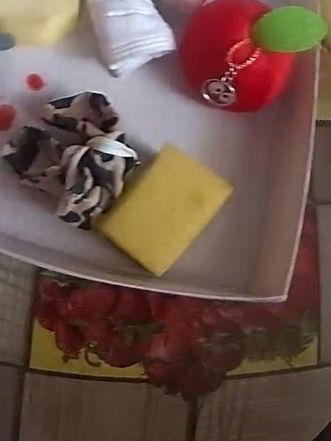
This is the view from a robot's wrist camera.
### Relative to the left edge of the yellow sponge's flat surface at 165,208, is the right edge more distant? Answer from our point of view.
Yes.

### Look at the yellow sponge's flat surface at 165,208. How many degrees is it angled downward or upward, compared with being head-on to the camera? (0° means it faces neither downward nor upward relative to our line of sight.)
Up by 7 degrees.

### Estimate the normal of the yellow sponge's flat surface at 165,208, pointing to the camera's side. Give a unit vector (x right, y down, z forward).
[0.22, -0.09, -0.97]

